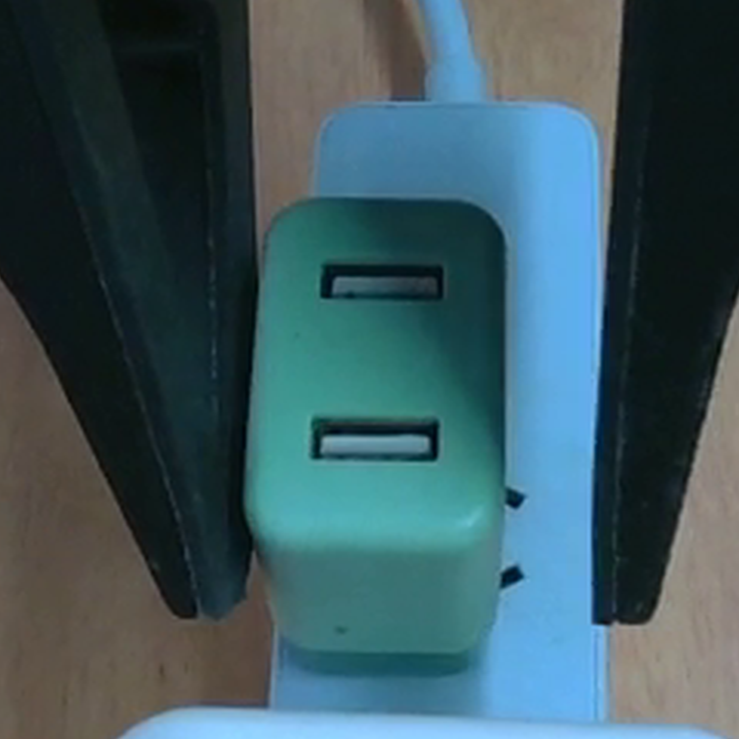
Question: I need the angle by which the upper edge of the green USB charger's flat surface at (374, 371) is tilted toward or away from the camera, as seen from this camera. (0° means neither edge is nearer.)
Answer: 26° away from the camera

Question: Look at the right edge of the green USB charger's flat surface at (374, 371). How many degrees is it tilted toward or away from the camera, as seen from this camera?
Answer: 4° toward the camera

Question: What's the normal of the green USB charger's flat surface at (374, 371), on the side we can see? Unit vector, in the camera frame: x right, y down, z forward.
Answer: x=-0.06, y=-0.44, z=-0.89

